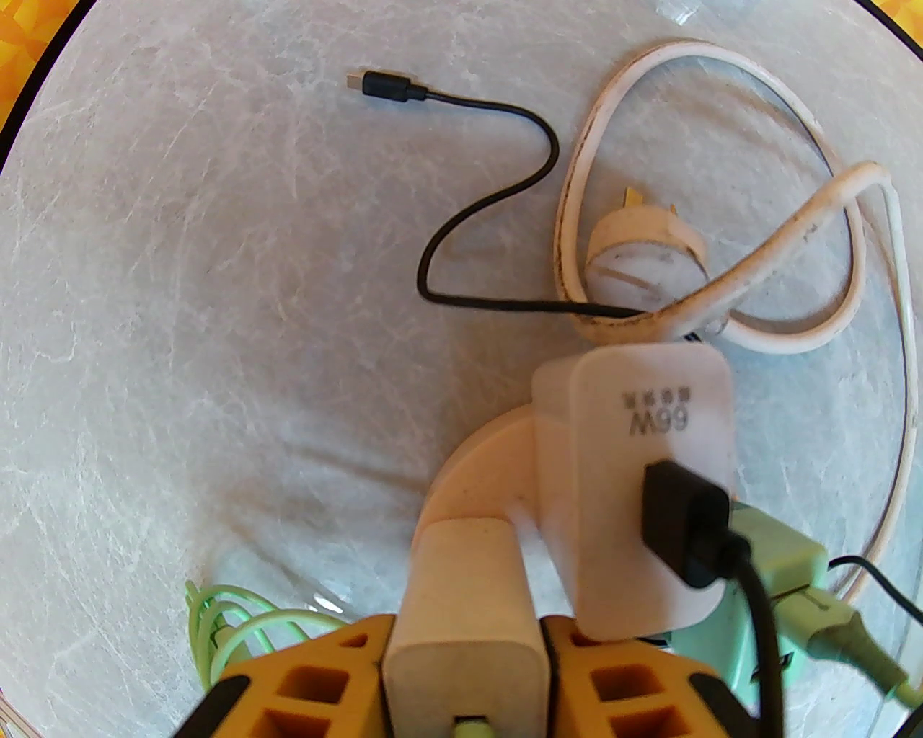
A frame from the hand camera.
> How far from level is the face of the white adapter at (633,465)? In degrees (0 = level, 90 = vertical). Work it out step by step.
Normal (right, down, forward): x=0.00, y=-0.02, z=-1.00
Up: x=-0.01, y=0.01, z=-1.00
Result: 1 deg
